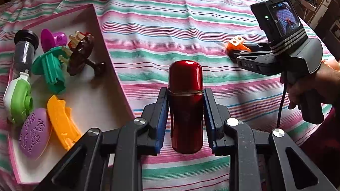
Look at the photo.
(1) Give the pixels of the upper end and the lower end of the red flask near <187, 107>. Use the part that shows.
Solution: <186, 60> and <187, 154>
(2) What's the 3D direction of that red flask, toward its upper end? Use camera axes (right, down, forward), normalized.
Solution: x=0.00, y=-1.00, z=-0.05
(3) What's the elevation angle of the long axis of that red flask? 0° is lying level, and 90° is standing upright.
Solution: 31 deg
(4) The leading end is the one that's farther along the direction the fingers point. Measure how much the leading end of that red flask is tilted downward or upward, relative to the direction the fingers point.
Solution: Up by 61 deg
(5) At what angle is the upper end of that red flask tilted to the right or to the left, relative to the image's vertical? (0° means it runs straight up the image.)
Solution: Left by 1 deg
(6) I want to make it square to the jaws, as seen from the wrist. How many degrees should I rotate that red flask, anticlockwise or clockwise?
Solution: Turn it clockwise by 1 deg
